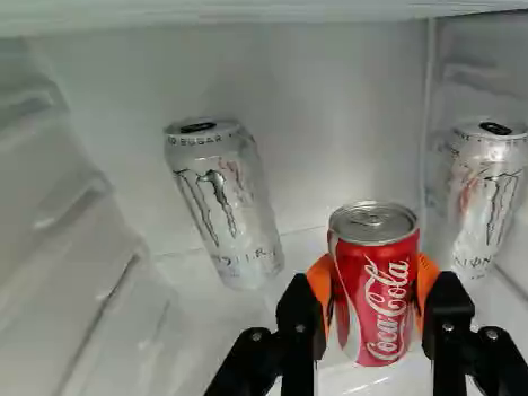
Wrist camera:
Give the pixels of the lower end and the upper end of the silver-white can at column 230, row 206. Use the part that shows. column 257, row 286 and column 201, row 118
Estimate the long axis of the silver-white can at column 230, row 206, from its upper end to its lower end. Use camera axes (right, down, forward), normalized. x=0.20, y=0.88, z=0.44
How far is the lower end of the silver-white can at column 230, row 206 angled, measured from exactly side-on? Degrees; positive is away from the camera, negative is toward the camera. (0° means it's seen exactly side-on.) 28
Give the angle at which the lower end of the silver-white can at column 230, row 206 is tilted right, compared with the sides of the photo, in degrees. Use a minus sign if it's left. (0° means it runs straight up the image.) 18
